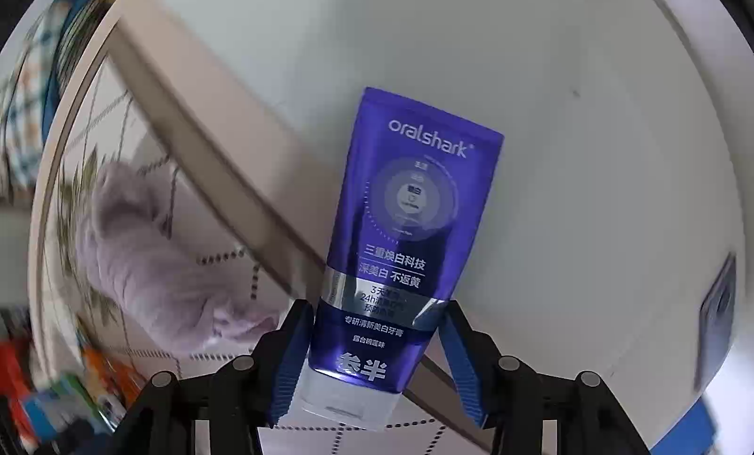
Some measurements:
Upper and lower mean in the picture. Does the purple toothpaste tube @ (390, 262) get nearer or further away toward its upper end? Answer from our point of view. Nearer.
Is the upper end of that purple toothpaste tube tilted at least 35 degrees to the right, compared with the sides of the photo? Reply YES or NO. NO
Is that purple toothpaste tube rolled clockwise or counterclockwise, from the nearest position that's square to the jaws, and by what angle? 12 degrees clockwise.
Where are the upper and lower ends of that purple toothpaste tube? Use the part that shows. (428, 99) and (346, 423)
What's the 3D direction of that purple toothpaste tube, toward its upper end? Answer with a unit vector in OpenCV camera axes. (0.21, -0.95, -0.24)
